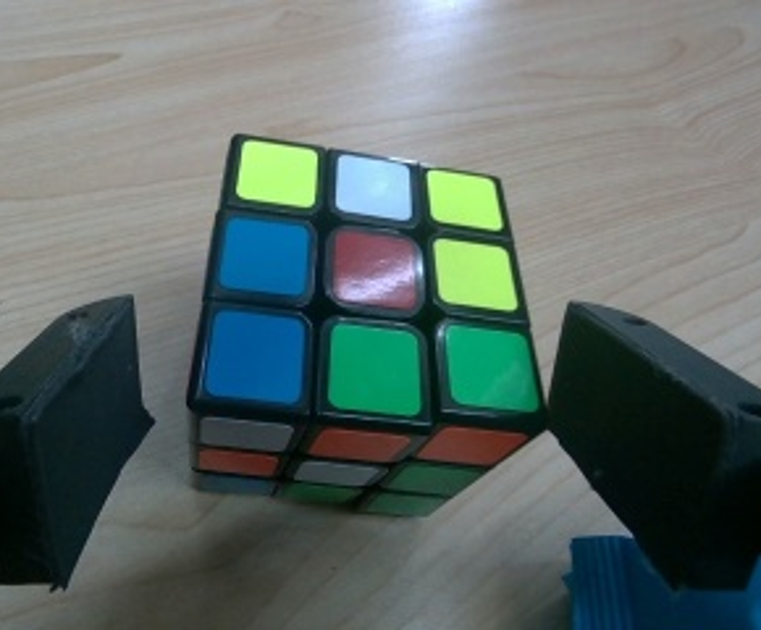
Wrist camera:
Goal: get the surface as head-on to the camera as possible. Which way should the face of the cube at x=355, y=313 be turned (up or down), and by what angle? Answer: Turn it down by 29°
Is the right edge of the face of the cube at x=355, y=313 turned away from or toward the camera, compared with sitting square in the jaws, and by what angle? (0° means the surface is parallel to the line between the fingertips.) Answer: Away from the camera by 6°
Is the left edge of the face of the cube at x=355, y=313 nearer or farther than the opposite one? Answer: Nearer
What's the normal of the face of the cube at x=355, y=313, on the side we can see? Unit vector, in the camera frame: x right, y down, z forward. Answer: [0.24, -0.48, -0.85]
